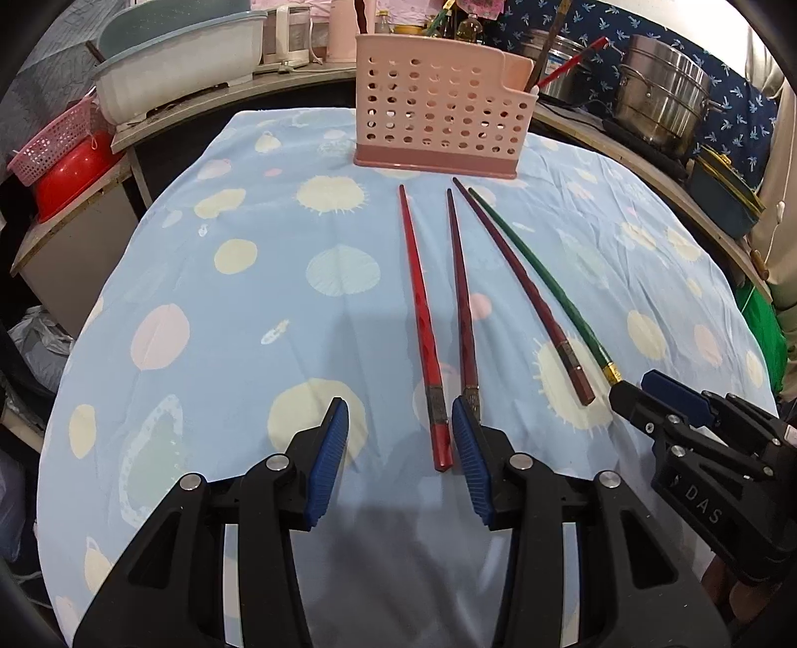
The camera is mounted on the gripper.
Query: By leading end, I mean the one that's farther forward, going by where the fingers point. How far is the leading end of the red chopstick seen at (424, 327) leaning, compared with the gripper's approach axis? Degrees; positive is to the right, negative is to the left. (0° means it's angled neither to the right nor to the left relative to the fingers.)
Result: -5
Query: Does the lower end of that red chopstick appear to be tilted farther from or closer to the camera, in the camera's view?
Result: closer
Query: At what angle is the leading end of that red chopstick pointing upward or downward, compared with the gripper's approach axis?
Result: 37 deg up
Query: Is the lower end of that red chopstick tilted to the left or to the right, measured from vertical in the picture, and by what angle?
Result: 9 deg right
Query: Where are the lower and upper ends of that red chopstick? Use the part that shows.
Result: (444, 471) and (401, 184)
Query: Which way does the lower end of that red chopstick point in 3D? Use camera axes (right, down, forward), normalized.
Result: (0.07, 0.79, -0.61)
